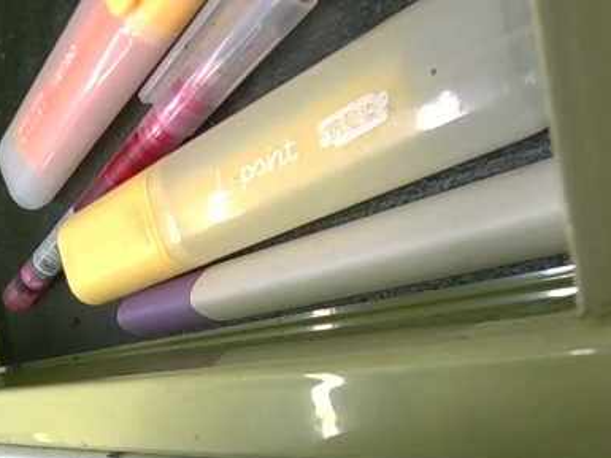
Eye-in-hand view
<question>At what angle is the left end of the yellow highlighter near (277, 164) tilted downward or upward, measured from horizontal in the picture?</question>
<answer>Downward by 26 degrees</answer>
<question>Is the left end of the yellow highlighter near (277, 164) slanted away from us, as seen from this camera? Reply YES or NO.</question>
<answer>YES</answer>
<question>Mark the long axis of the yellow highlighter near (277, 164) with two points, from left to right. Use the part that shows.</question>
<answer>(62, 270) and (538, 35)</answer>
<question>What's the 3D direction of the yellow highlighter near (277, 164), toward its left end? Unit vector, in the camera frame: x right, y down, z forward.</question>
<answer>x=-0.75, y=0.27, z=0.60</answer>
